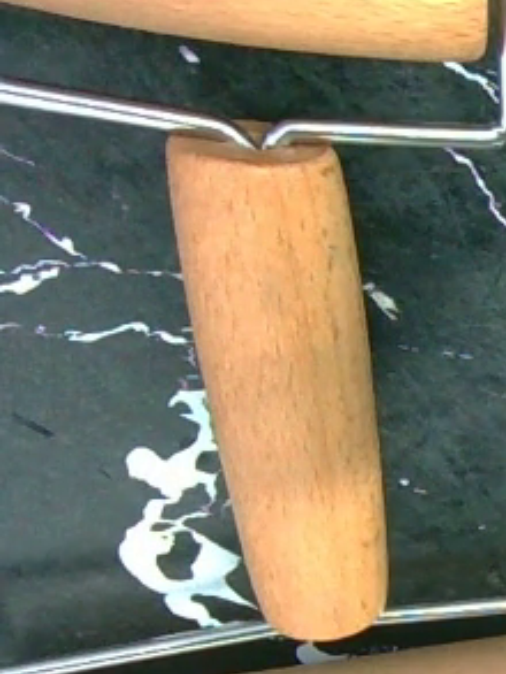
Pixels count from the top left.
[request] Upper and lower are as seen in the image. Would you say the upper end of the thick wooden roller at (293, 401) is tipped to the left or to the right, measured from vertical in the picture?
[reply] left
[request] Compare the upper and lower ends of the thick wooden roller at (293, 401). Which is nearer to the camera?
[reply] upper
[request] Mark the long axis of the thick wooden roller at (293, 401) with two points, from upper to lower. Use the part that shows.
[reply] (252, 141) and (331, 639)
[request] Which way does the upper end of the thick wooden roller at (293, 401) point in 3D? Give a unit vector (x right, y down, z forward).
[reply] [-0.09, -0.91, -0.41]
